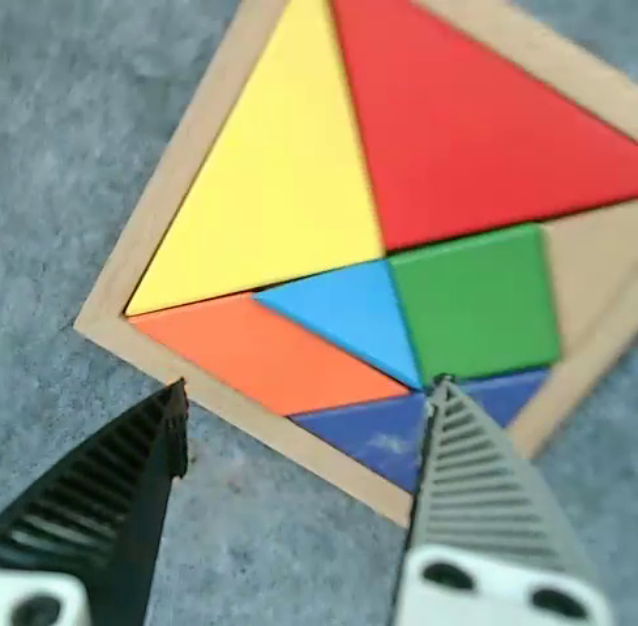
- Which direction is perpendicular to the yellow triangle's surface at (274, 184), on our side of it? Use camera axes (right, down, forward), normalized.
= x=0.01, y=0.25, z=-0.97
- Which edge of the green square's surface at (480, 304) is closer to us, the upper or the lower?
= upper
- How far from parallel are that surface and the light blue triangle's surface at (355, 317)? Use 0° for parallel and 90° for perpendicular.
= 1°
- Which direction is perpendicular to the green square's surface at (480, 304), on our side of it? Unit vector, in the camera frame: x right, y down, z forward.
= x=0.03, y=0.29, z=-0.96
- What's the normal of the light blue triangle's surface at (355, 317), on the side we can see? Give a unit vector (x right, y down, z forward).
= x=0.04, y=0.28, z=-0.96
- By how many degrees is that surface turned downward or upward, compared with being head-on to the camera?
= down by 17°
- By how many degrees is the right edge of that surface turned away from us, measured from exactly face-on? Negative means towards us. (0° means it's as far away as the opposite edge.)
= 6
